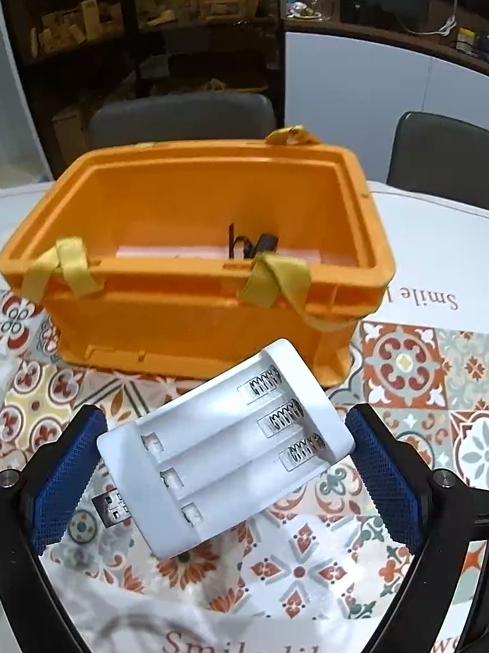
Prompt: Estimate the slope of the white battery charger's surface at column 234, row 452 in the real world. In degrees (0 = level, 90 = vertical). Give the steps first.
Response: Normal (right, down, forward): [0.05, -0.44, -0.90]
Up: [-0.02, -0.58, -0.81]
Result: 10 degrees.

